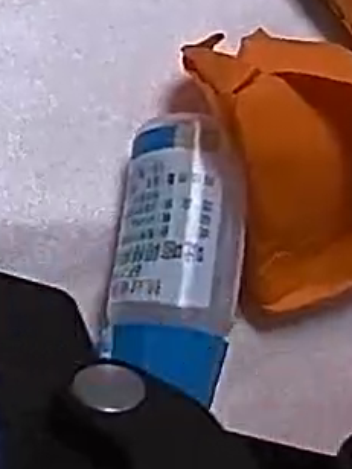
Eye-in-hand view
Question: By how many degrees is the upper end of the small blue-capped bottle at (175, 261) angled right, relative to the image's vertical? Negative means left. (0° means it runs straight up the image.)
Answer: 4

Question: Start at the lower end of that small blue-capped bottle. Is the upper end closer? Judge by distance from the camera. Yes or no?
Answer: no

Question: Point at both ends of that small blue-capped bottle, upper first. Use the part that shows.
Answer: (183, 116) and (161, 405)

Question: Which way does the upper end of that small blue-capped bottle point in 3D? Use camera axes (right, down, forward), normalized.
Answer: (0.05, -0.97, 0.25)

